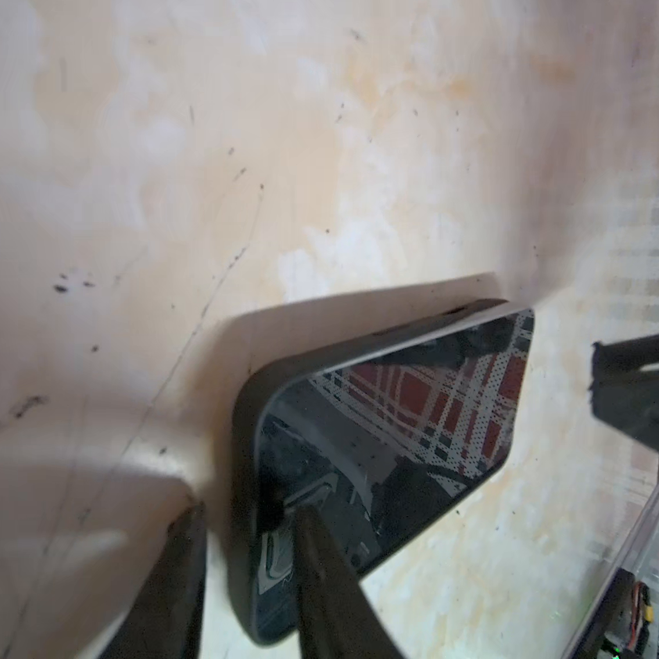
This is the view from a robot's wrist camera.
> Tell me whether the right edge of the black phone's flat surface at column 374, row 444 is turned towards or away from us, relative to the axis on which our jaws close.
Away
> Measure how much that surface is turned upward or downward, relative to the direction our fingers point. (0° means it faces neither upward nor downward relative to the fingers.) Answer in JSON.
{"direction": "up", "degrees": 17}
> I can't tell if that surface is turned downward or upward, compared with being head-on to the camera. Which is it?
Down
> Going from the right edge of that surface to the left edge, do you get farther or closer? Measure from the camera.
Closer
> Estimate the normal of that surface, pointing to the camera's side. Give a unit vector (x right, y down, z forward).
x=0.71, y=0.18, z=-0.68
